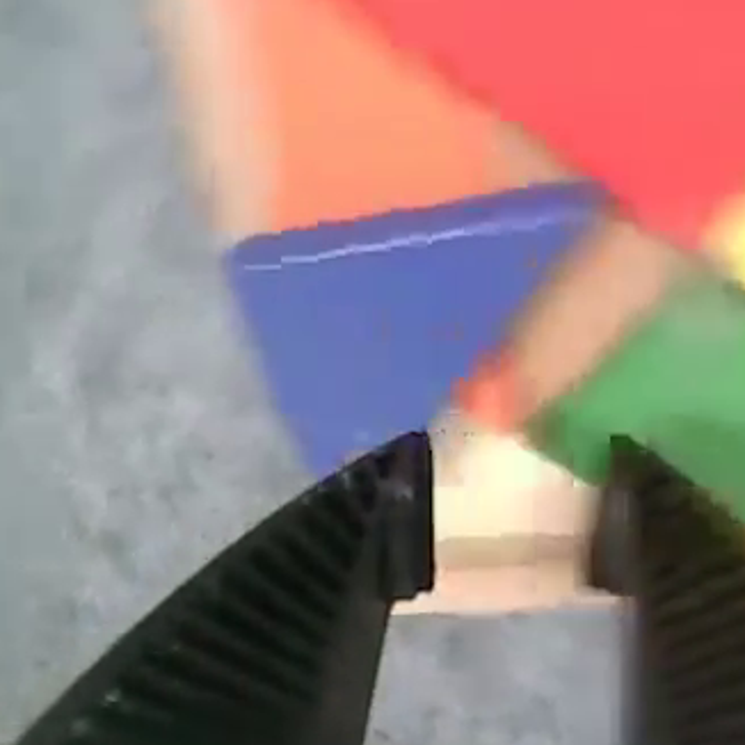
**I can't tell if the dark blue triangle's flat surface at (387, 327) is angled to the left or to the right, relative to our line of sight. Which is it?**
To the left.

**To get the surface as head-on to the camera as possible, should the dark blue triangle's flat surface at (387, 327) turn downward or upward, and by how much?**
Turn it 36° upward.

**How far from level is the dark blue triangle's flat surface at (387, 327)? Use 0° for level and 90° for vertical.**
6°.

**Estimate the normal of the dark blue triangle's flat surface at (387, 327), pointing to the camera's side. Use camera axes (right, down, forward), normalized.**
x=-0.21, y=0.60, z=-0.77

